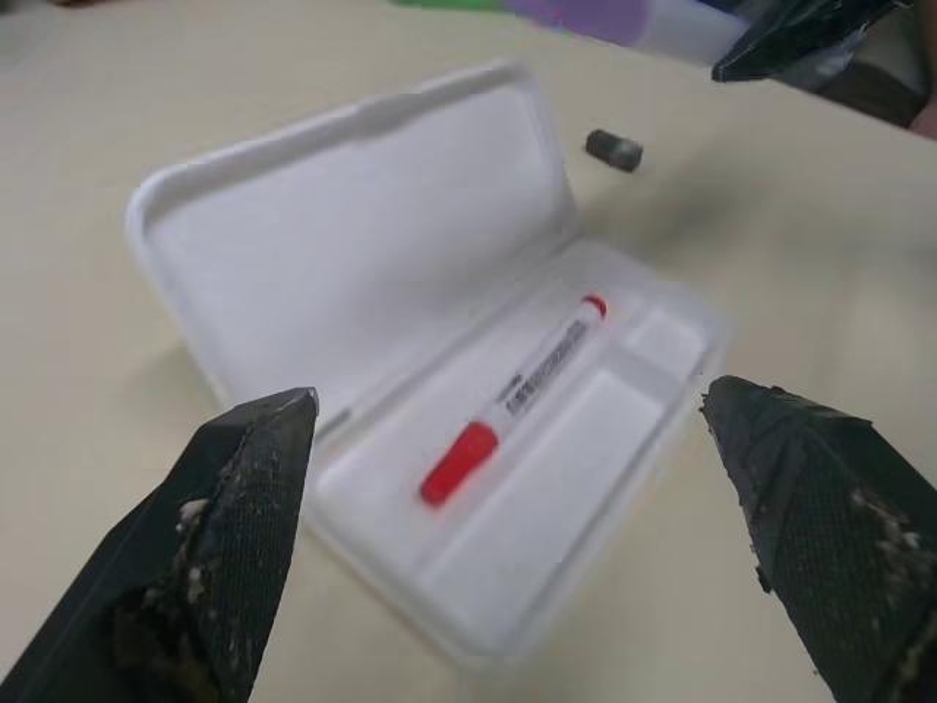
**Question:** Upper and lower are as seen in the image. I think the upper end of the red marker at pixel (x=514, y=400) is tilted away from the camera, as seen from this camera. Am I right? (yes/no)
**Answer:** Yes.

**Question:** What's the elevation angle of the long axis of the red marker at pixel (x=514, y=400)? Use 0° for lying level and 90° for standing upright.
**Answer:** 2°.

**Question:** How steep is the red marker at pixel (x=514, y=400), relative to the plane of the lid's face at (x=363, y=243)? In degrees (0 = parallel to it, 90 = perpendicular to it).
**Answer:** 1°.

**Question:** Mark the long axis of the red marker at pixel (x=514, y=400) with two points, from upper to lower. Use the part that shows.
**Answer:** (x=601, y=298) and (x=425, y=501)

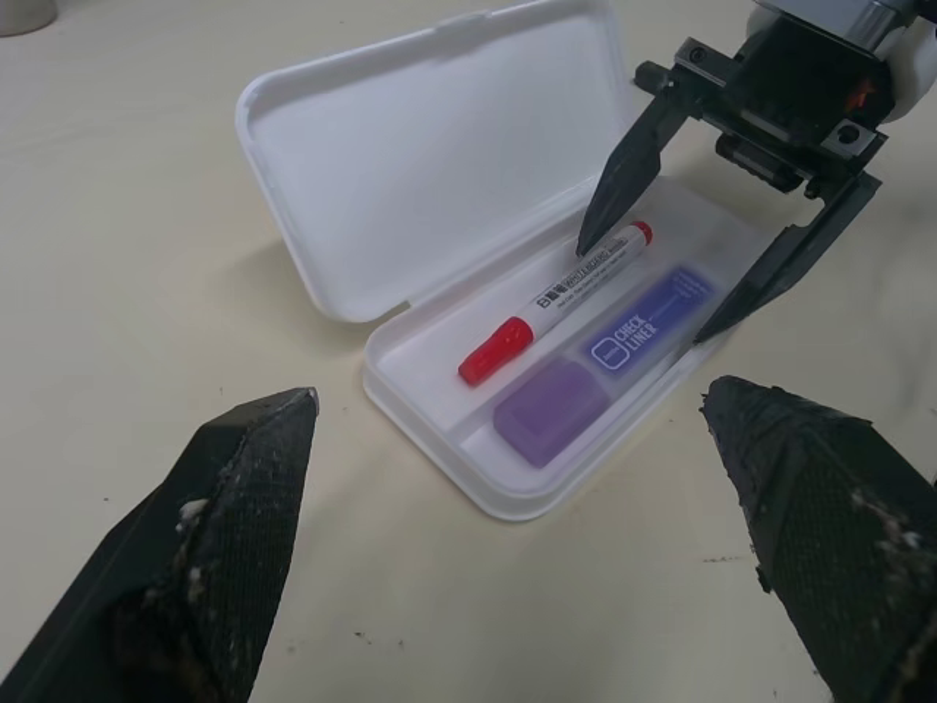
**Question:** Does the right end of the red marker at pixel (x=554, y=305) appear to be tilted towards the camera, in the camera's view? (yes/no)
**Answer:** No.

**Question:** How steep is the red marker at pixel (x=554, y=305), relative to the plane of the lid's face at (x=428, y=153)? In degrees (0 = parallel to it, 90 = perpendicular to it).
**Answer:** 2°.

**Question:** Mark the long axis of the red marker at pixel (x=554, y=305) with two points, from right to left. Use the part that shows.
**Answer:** (x=648, y=225) and (x=465, y=380)

